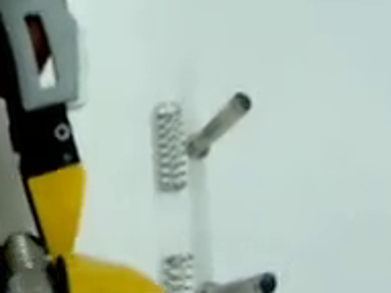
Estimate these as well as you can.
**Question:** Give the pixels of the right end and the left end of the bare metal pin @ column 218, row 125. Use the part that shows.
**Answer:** column 247, row 96 and column 189, row 154

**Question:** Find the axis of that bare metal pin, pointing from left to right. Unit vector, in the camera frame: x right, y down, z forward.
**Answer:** [0.41, -0.39, -0.82]

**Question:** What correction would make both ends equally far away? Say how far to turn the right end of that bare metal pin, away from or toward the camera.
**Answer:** Turn it 52° away from the camera

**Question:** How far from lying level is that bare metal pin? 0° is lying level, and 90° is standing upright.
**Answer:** 90°

